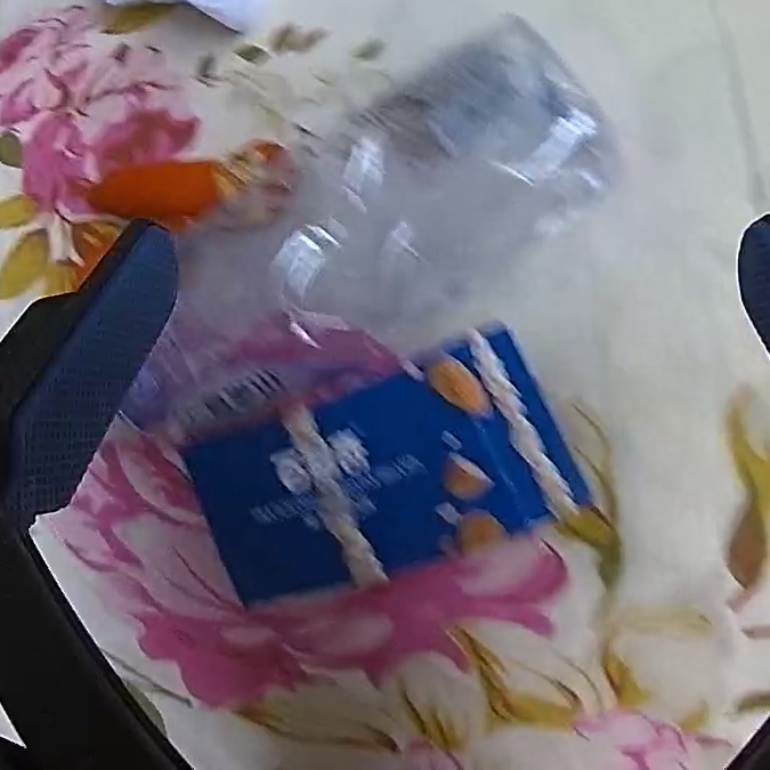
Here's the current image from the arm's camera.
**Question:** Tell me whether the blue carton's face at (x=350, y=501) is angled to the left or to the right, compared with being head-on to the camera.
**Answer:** left

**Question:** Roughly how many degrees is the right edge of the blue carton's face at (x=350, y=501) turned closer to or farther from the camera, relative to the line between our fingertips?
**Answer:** 14 deg closer

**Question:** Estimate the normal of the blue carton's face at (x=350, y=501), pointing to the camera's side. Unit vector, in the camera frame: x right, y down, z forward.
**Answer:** [-0.35, 0.01, -0.94]

